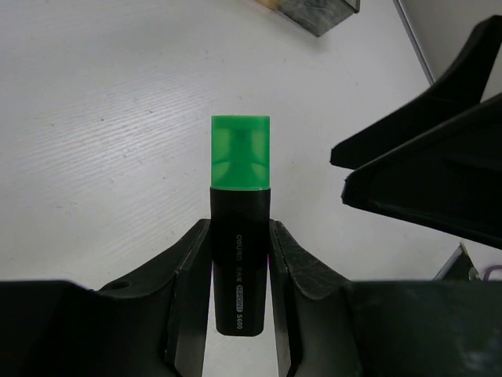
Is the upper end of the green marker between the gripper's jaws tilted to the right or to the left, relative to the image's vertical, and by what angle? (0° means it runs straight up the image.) 1 degree to the right
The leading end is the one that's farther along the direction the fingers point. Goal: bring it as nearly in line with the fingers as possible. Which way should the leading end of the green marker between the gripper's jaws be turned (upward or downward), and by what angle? Turn it 49 degrees downward
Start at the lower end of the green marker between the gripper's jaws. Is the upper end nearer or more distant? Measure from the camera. Nearer
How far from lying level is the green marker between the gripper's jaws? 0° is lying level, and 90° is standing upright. 18 degrees
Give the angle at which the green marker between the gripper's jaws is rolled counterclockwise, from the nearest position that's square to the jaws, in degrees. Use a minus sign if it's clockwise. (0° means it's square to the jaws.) -2
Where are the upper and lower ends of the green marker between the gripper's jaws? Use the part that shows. [241, 115] and [239, 335]
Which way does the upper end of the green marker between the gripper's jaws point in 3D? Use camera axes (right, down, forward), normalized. (0.02, -0.99, -0.17)
